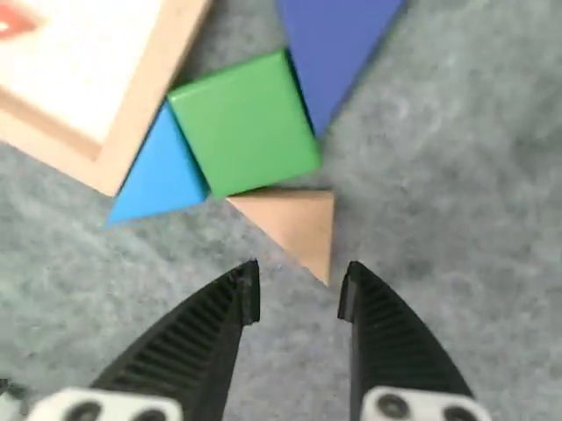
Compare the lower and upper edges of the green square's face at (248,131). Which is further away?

The lower edge.

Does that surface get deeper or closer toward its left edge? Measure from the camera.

Deeper.

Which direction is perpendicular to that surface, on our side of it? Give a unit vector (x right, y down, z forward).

(-0.09, 0.48, -0.87)

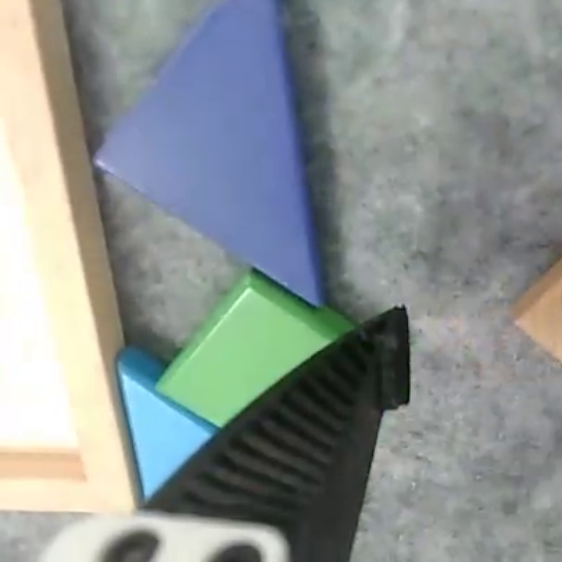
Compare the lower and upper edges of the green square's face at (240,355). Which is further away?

The lower edge.

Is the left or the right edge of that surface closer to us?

The right edge.

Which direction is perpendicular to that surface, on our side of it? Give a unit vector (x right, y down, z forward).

(-0.25, 0.47, -0.85)

